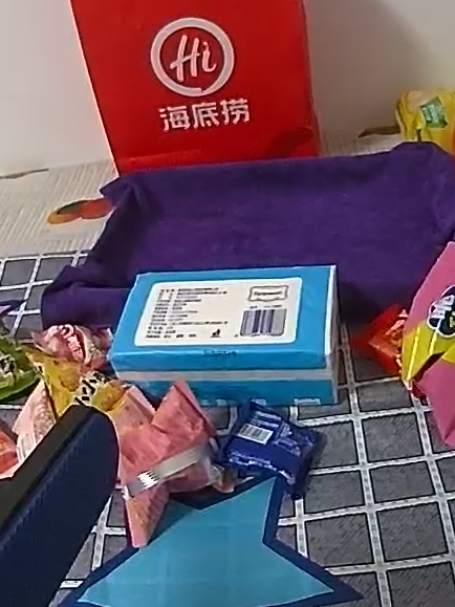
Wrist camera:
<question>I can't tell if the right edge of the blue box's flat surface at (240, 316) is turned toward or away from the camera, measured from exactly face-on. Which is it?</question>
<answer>toward the camera</answer>
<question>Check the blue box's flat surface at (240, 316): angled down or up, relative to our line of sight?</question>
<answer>up</answer>
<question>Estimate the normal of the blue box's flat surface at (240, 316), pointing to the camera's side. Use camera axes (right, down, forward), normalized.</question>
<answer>x=-0.21, y=-0.71, z=-0.68</answer>
